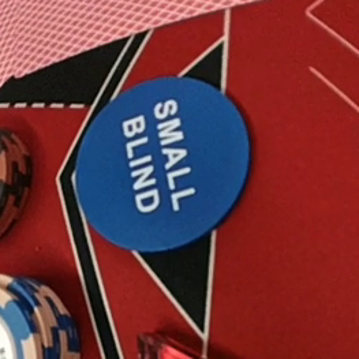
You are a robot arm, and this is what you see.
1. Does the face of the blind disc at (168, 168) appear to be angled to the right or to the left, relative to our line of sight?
To the left
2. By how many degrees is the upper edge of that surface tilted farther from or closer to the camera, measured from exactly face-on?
20 degrees farther from the camera
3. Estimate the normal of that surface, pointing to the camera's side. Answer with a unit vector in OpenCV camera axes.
[-0.31, -0.30, -0.90]
